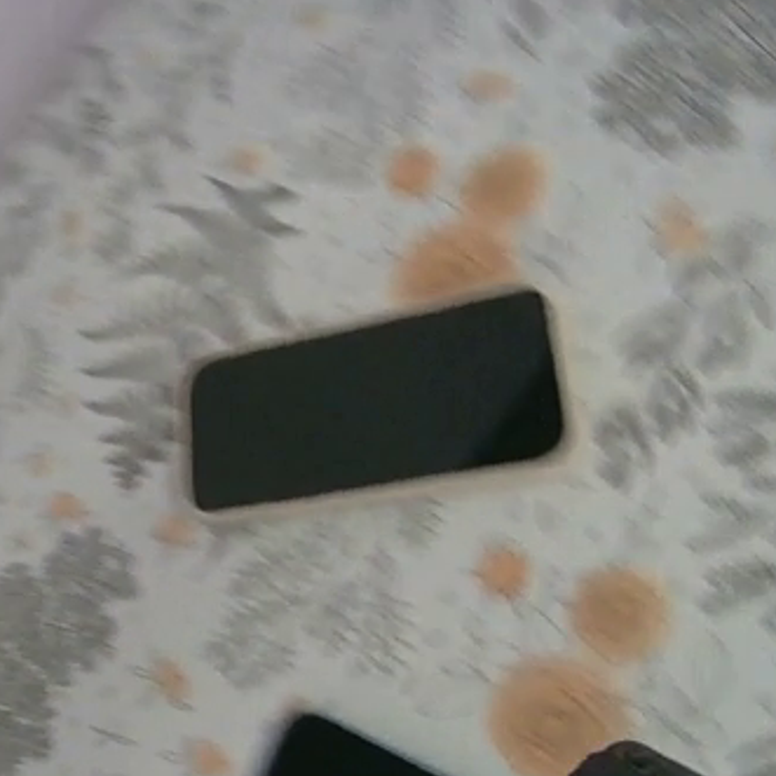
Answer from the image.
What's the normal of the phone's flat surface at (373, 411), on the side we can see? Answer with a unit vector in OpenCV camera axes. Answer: (-0.28, -0.34, -0.90)
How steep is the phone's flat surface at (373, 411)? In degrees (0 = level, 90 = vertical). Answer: 1 deg.
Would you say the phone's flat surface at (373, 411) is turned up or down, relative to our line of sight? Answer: Up.
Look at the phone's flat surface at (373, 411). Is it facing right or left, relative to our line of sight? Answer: Left.
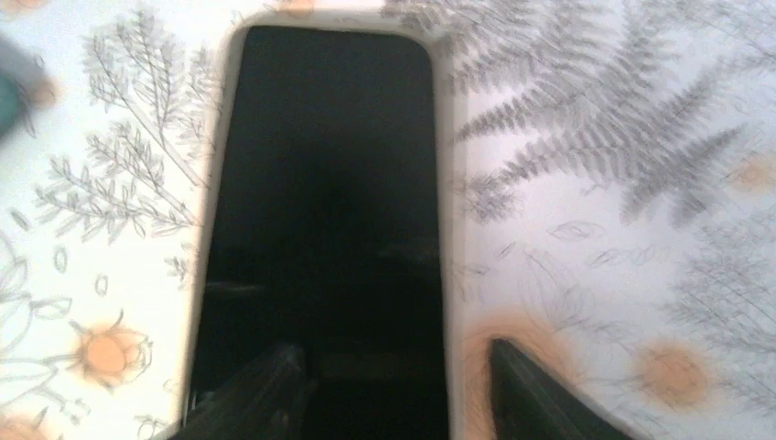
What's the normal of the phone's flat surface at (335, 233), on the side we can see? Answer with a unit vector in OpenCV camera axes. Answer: (0.04, -0.18, -0.98)
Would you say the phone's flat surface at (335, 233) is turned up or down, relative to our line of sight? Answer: Up.
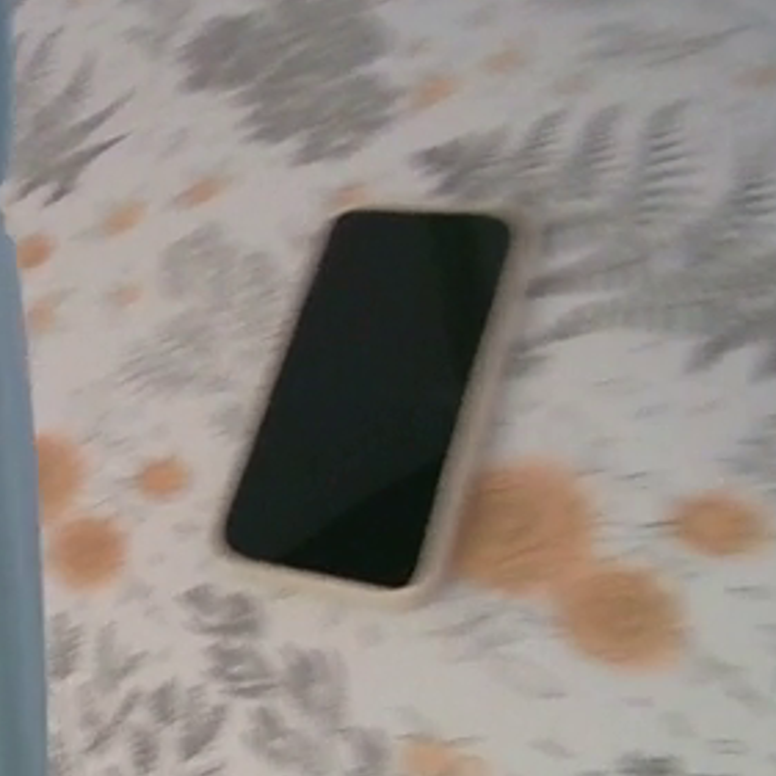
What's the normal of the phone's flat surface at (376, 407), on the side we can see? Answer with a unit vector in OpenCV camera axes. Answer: (-0.20, -0.53, -0.82)
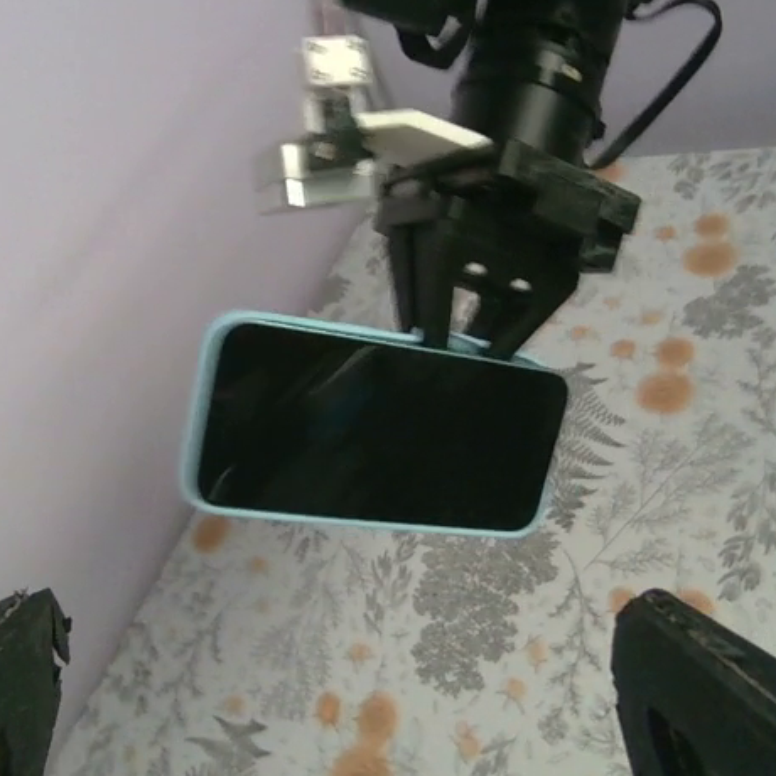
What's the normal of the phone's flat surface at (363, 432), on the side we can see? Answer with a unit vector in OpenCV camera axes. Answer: (0.35, 0.17, -0.92)
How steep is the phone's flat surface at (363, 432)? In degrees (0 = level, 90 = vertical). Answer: 64 deg.
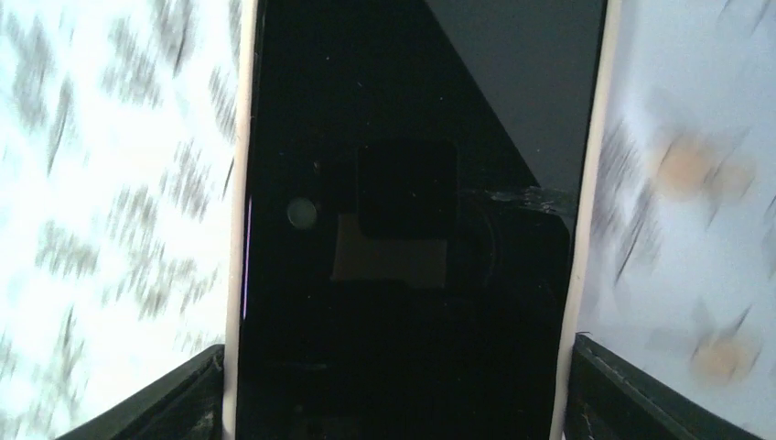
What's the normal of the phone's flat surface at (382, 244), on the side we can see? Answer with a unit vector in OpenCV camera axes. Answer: (-0.01, 0.06, -1.00)
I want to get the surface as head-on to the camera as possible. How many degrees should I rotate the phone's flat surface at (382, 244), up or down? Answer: Turn it up by 7 deg.
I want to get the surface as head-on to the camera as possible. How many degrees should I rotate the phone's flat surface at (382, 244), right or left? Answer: Turn it right by 2 deg.
